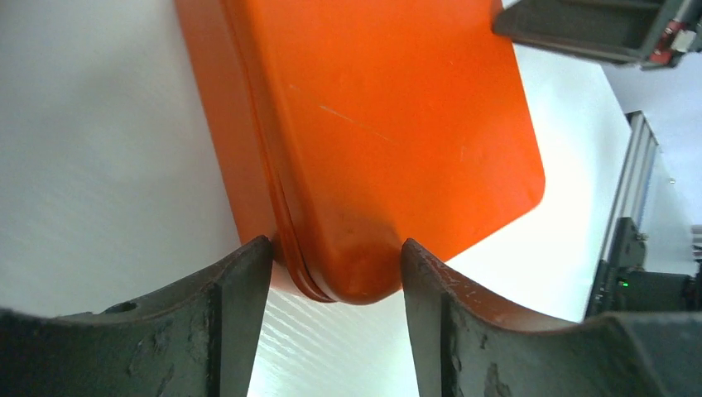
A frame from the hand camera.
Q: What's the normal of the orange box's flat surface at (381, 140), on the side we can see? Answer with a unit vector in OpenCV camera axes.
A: x=0.56, y=-0.11, z=-0.82
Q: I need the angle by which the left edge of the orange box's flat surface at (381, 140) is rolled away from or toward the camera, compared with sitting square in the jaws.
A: Toward the camera by 34°.
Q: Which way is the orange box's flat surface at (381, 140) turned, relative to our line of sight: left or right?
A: Right.
